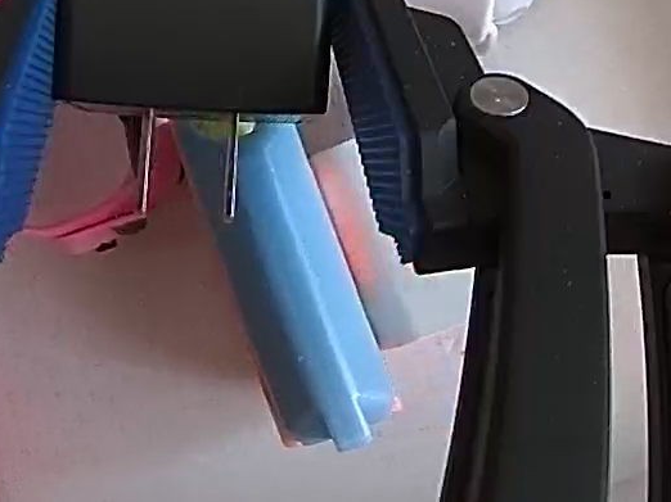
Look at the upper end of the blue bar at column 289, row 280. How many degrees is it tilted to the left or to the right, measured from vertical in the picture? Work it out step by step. Ends: upper column 231, row 102; lower column 349, row 452
Result: left by 19 degrees
